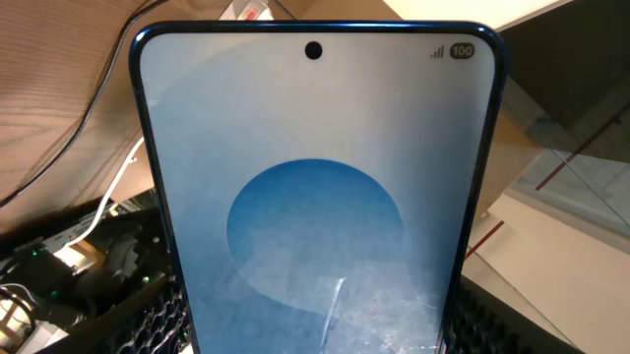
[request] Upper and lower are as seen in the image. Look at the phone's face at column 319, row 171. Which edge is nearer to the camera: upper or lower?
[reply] Upper.
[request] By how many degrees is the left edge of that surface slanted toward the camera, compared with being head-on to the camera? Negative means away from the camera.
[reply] -2
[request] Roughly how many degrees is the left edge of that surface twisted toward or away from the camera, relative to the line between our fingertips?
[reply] 2 degrees away.
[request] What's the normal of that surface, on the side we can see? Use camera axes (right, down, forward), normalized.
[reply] [-0.05, 0.36, -0.93]
